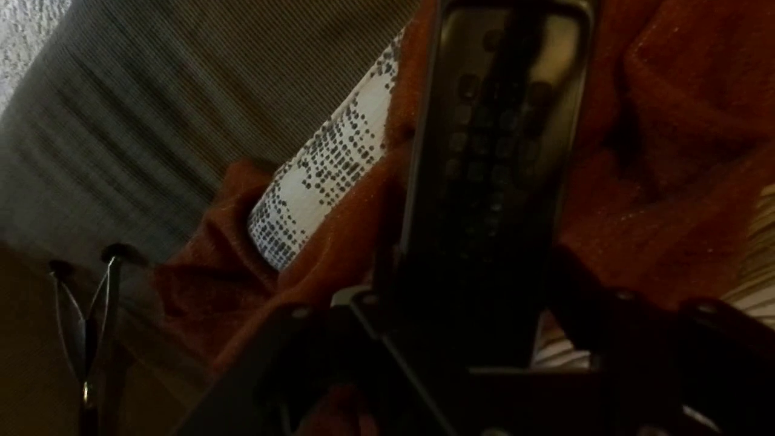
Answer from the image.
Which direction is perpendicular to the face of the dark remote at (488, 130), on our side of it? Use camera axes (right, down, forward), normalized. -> (-0.12, 0.18, -0.98)
